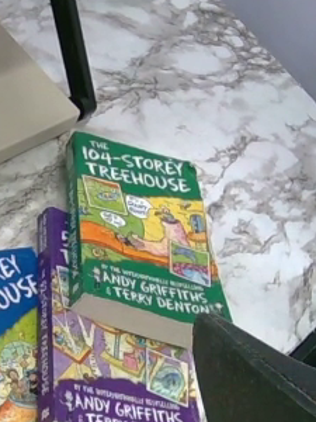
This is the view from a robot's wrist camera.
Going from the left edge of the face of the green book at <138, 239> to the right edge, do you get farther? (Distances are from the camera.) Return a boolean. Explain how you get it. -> Normal (right, down, forward): x=0.52, y=-0.65, z=-0.56
Result: True
